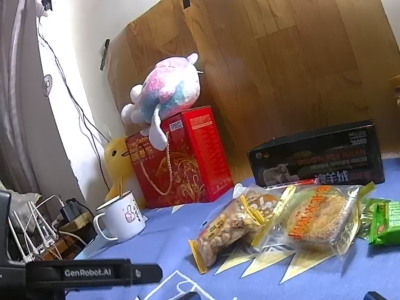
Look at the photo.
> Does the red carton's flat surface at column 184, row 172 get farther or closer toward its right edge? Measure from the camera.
closer
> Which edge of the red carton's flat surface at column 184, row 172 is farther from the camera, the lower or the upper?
lower
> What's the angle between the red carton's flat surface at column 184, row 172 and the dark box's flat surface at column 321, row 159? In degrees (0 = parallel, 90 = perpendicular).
2 degrees
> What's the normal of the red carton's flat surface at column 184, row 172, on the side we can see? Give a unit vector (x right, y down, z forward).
x=-0.56, y=0.23, z=-0.80
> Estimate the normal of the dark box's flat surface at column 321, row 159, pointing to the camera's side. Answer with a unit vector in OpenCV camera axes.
x=-0.59, y=0.20, z=-0.78
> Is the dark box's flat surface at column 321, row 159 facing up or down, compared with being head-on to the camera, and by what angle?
12 degrees down
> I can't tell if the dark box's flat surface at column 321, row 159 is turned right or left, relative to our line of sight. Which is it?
left
